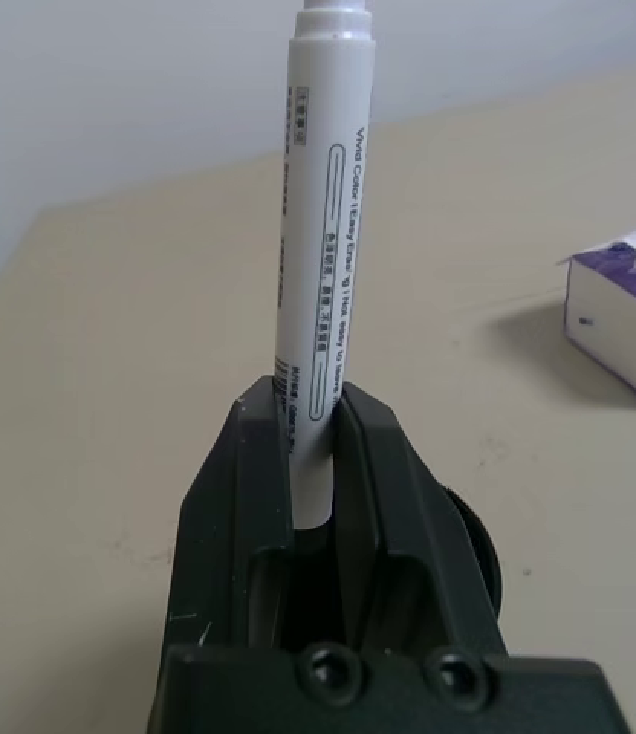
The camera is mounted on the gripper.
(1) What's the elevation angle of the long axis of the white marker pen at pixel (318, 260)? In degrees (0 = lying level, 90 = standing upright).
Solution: 73°.
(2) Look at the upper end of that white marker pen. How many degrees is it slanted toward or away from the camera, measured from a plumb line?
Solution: Away from the camera by 10°.
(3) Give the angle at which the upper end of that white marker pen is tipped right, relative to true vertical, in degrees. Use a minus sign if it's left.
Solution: 14
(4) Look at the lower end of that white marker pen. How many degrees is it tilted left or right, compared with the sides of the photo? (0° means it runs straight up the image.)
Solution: Left by 4°.
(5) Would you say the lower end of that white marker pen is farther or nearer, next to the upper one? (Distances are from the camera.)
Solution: Farther.
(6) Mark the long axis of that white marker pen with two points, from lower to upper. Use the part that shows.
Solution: (300, 488) and (337, 0)
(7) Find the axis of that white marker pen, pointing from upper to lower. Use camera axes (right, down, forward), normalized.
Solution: (-0.07, 0.90, 0.42)
